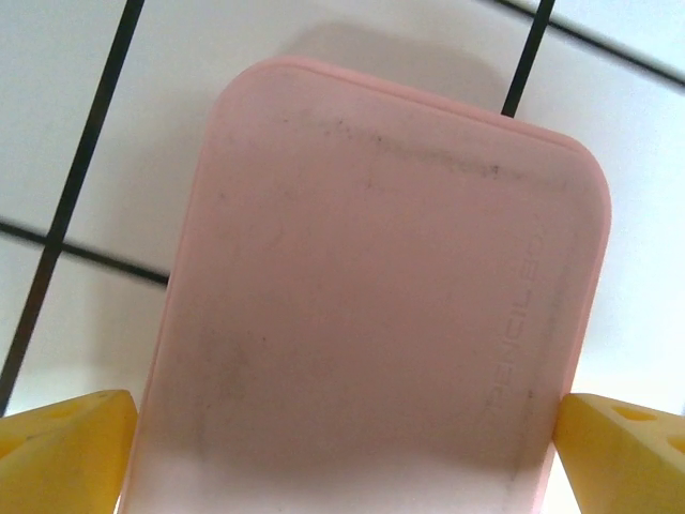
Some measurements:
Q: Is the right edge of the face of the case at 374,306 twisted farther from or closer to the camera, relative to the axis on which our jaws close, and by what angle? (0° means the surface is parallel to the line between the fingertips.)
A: farther by 5 degrees
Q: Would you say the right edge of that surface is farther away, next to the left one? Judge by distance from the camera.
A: yes
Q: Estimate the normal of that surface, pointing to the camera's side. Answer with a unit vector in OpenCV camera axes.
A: [0.08, 0.06, -0.99]
